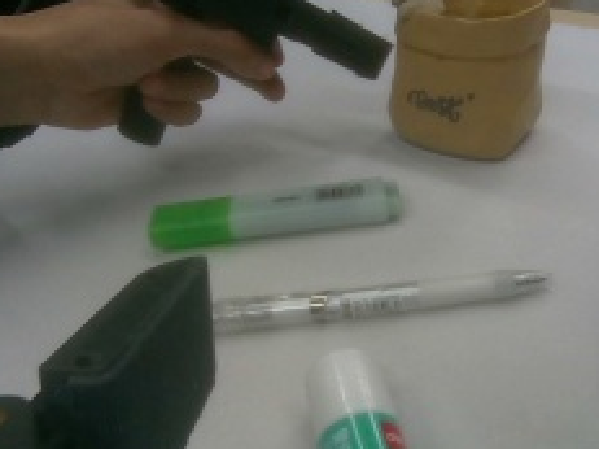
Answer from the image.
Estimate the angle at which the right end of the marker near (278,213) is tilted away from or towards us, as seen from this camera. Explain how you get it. Ends: right (400,198); left (150,229)
Axis, left to right (right, down, forward): (0.99, -0.13, -0.07)
Result: Towards by 6°
